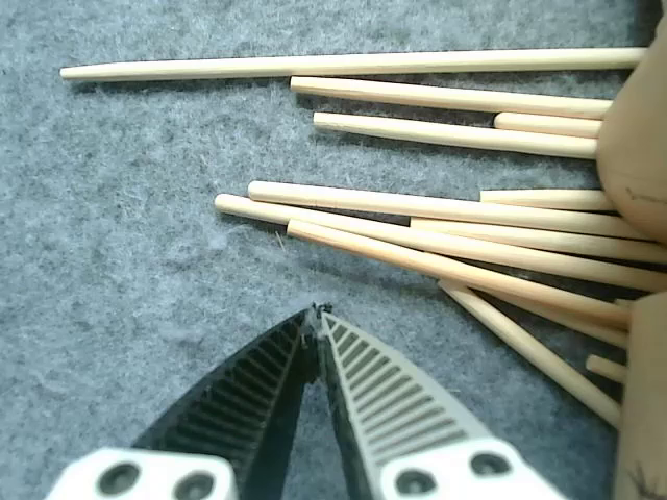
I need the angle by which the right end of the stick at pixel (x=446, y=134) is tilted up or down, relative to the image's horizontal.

7° down

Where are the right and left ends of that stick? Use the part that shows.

(x=595, y=151) and (x=313, y=119)

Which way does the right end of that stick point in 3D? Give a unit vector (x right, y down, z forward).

x=0.98, y=0.15, z=-0.14

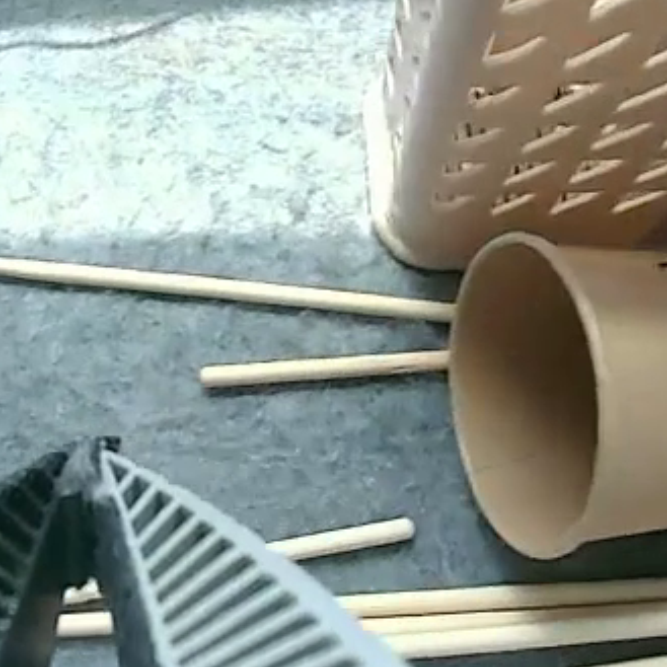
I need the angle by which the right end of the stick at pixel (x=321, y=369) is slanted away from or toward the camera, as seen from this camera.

5° away from the camera

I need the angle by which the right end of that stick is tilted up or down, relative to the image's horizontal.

4° up

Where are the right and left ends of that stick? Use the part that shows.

(x=447, y=360) and (x=201, y=378)

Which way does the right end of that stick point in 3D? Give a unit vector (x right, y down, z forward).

x=0.99, y=-0.08, z=0.11

